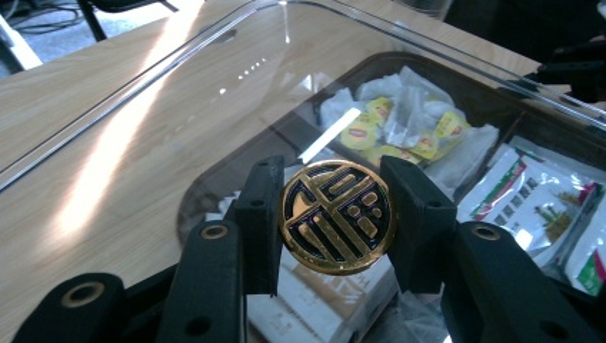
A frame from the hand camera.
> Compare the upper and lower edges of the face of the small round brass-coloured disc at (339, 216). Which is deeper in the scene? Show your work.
Normal (right, down, forward): (-0.09, -0.49, -0.87)
Result: upper
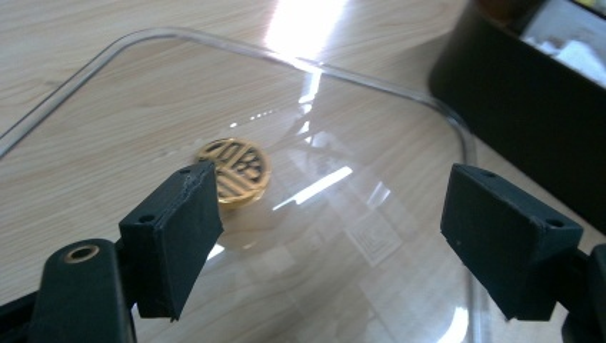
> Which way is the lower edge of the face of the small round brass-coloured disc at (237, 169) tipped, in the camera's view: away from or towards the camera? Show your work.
Normal (right, down, forward): (0.12, -0.49, -0.86)
Result: towards
